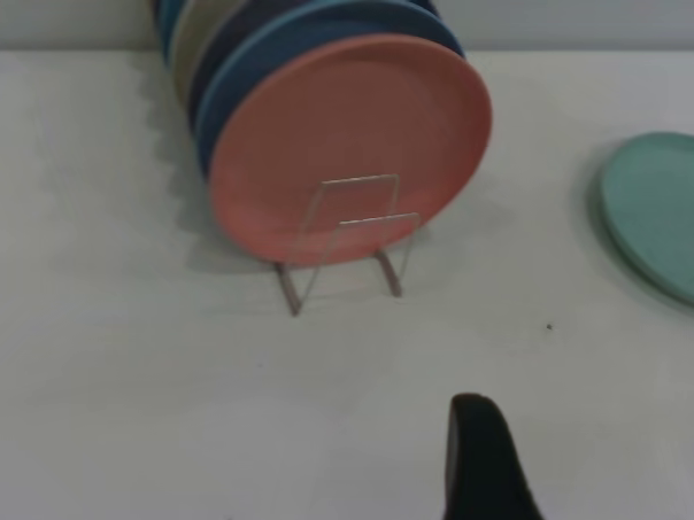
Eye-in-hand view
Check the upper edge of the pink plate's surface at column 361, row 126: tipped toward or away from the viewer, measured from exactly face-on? Toward the viewer
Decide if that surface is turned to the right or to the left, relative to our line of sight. To the right
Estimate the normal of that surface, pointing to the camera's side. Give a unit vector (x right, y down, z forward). [0.31, 0.77, -0.56]
